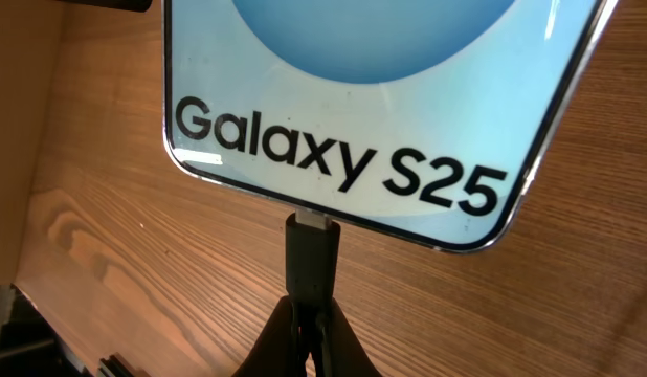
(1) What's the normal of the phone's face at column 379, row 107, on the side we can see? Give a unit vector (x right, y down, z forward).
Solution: [-0.28, 0.26, -0.92]
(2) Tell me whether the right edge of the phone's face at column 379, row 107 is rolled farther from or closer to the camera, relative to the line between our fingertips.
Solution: Closer
